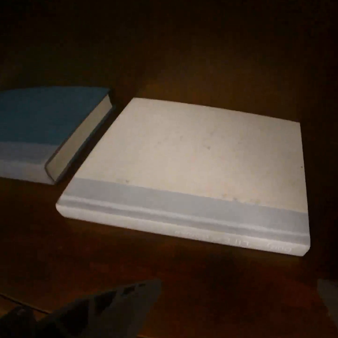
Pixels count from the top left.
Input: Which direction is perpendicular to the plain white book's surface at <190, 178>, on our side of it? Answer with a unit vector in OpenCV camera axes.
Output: x=-0.11, y=-0.71, z=-0.69
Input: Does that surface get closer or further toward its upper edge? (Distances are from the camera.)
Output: Further.
